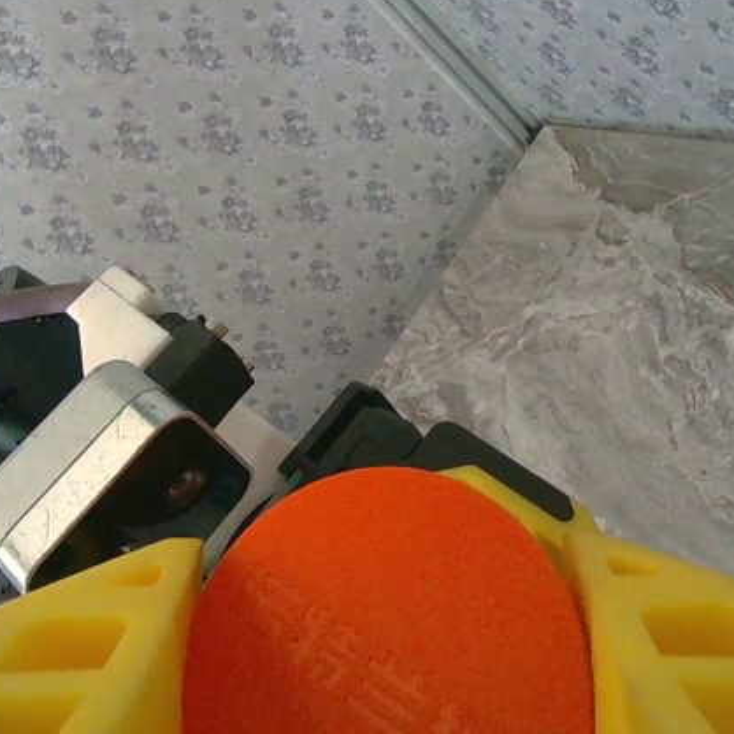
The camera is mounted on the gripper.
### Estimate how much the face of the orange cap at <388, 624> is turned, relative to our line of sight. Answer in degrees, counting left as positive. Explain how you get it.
Normal (right, down, forward): x=-0.13, y=-0.48, z=-0.87
Result: 6

